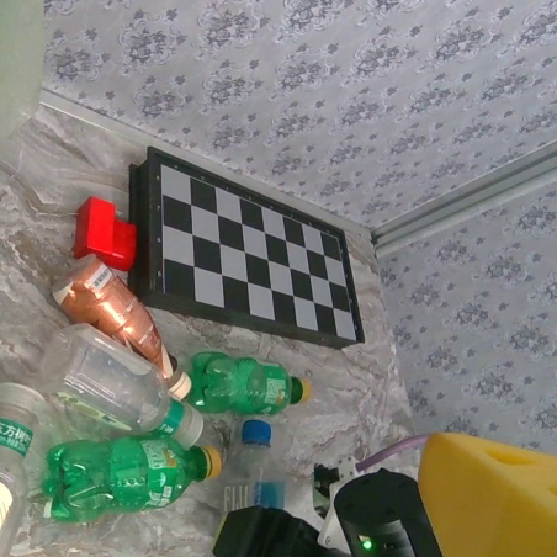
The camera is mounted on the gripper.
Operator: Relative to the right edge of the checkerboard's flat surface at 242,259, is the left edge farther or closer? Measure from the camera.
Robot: Closer
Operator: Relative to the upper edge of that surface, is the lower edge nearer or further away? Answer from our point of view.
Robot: Nearer
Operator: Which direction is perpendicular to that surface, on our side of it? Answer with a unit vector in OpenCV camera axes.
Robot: (0.72, -0.35, -0.60)
